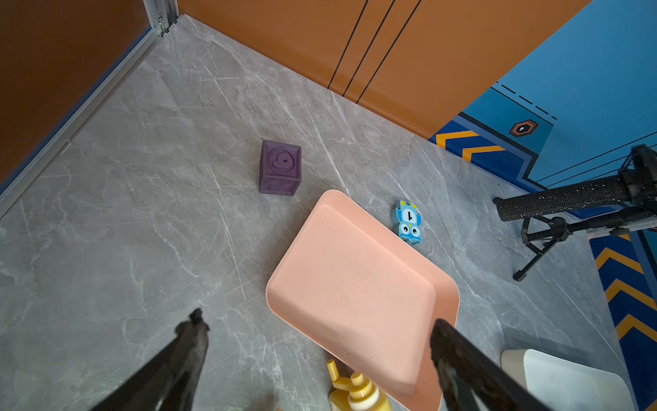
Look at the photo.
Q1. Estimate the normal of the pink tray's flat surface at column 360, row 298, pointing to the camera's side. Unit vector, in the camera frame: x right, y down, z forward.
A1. x=0.36, y=-0.35, z=-0.86

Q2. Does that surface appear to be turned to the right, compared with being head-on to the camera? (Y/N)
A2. Y

